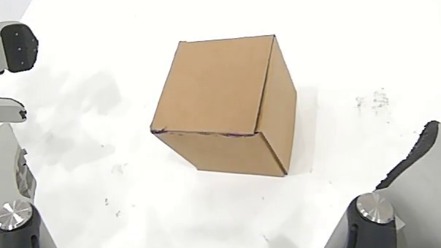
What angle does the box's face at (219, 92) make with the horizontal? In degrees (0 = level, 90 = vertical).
3°.
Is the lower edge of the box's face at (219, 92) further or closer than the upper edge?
Closer.
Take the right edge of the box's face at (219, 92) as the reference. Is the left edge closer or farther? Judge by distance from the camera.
Farther.
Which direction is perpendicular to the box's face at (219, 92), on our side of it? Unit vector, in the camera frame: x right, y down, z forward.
(-0.38, -0.39, -0.84)
